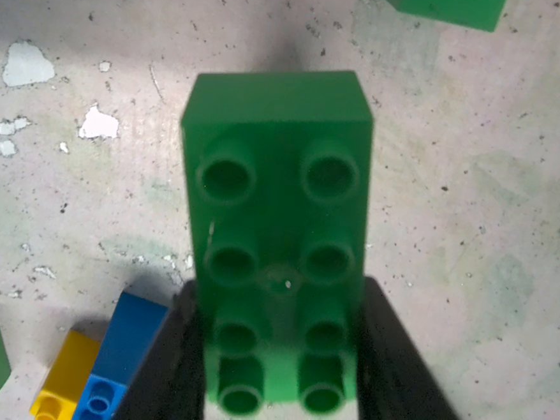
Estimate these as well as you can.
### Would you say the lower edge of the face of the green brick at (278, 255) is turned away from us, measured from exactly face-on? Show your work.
Normal (right, down, forward): [0.01, 0.57, -0.82]
Result: Yes.

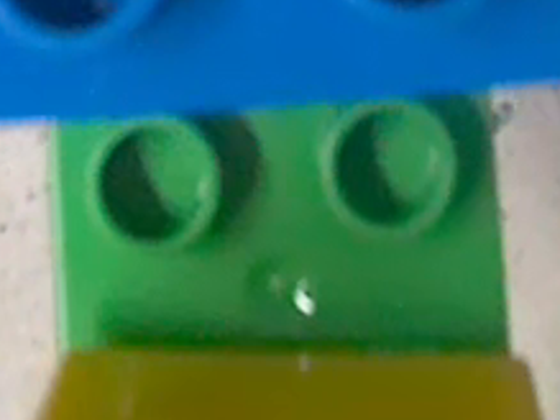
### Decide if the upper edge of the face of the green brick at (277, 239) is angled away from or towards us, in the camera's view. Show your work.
Normal (right, down, forward): [0.03, 0.48, -0.88]
Result: Towards us.

